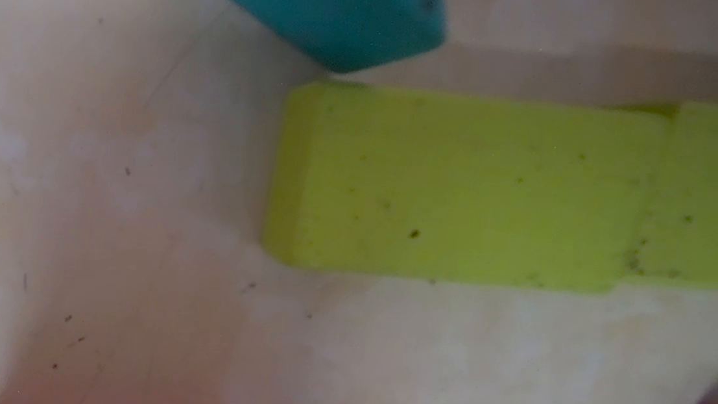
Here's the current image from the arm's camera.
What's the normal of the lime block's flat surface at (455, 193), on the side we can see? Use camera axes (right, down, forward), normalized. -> x=0.50, y=0.12, z=-0.86
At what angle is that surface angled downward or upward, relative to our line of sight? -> Downward by 9 deg
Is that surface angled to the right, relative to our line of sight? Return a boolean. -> True
